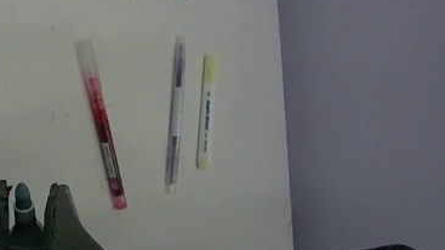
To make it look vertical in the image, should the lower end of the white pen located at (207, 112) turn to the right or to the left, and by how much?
turn it 4 degrees right
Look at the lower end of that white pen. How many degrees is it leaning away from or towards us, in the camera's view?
17 degrees towards
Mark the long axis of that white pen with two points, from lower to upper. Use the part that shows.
(203, 169) and (211, 55)
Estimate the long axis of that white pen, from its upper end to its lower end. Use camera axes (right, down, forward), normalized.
x=-0.06, y=0.96, z=-0.26
